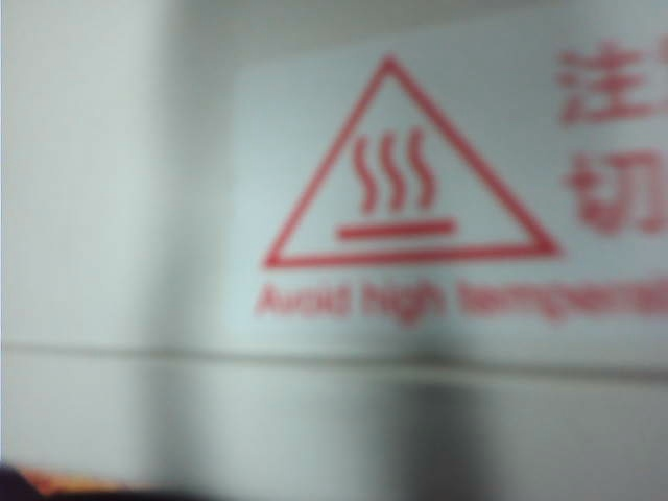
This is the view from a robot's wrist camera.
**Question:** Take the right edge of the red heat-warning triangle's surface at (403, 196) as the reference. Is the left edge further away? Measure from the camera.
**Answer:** Yes.

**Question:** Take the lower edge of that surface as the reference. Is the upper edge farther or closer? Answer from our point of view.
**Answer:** Farther.

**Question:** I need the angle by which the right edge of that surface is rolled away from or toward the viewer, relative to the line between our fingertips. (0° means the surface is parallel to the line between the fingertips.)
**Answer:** Toward the viewer by 25 degrees.

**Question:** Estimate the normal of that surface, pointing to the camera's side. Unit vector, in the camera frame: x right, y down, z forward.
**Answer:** [-0.42, -0.11, -0.90]

